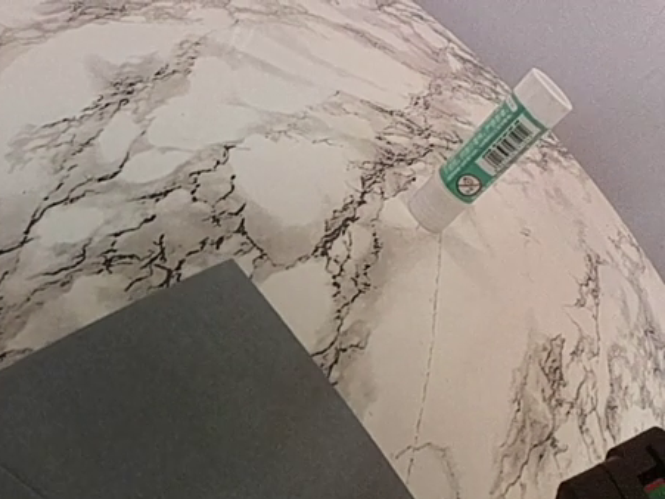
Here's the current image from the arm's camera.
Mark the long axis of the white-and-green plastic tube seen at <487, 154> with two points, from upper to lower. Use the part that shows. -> <555, 85> and <419, 223>
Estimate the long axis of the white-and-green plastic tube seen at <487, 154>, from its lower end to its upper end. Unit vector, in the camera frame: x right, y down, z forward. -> (0.51, -0.57, -0.65)
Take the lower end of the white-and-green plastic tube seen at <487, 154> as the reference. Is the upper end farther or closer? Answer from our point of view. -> Closer
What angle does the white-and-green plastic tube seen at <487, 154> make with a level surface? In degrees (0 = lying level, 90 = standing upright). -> 88°
